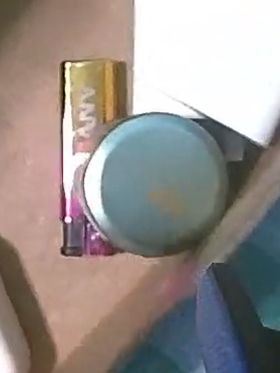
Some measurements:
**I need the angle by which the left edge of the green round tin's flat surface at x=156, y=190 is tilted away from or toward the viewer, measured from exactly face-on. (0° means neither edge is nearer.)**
Toward by 5°

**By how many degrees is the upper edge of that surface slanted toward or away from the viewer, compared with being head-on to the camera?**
Toward by 4°

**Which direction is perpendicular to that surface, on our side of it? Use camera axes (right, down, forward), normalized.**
[0.06, 0.07, -1.00]

